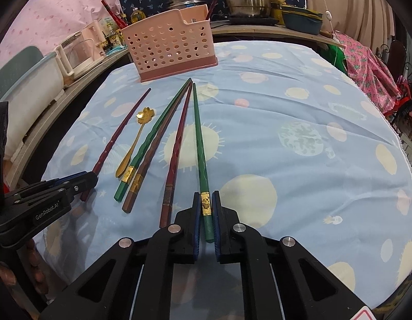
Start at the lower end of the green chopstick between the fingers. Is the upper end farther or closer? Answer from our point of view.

Farther

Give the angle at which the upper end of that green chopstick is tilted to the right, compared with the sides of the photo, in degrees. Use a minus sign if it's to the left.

-6

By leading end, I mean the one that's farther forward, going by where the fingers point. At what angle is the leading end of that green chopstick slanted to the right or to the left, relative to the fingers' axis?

To the left by 7°

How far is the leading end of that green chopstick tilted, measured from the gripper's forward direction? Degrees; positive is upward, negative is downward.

36

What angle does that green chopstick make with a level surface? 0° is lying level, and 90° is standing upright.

1°

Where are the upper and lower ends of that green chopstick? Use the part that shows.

(194, 83) and (210, 242)

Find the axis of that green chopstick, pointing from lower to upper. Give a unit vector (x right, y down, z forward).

[-0.10, -0.77, 0.63]

